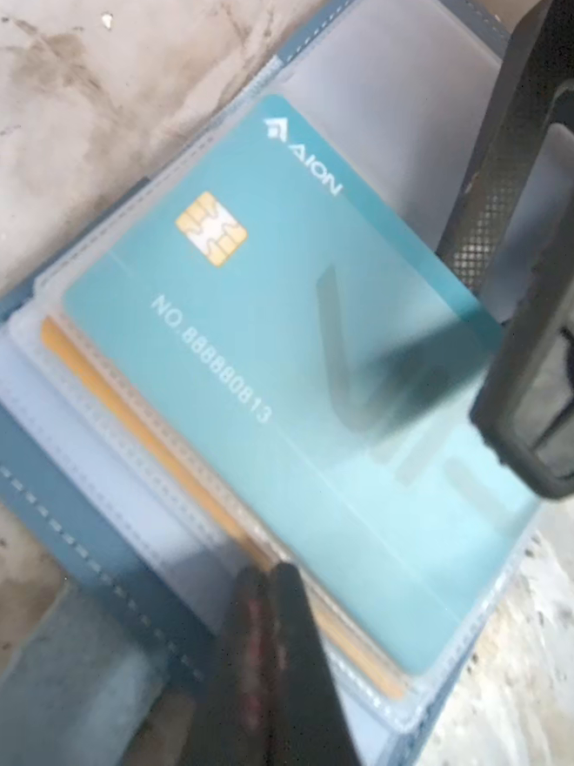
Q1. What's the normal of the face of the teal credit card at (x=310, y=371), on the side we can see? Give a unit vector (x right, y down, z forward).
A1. (0.21, -0.05, -0.98)

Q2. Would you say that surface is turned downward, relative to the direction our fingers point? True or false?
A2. False.

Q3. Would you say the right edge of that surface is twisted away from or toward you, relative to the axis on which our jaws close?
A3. Away from me.

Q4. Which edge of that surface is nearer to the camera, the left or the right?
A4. The left edge.

